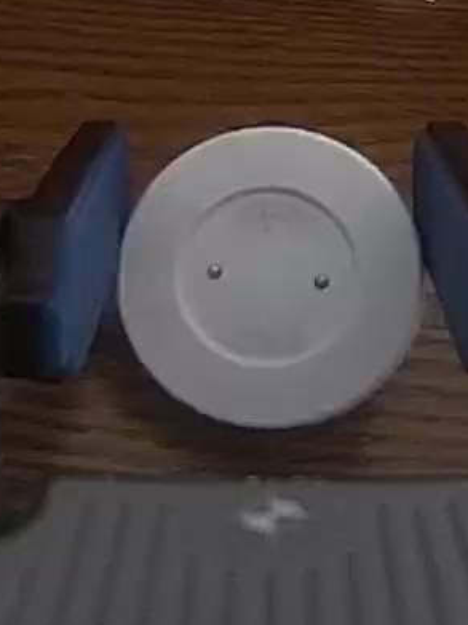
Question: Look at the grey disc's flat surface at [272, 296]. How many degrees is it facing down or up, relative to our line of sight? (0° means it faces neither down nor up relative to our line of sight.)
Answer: down by 11 degrees

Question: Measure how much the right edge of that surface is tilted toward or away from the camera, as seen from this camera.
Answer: toward by 2 degrees

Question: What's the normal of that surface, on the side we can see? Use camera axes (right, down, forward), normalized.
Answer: (-0.06, 0.20, -0.98)

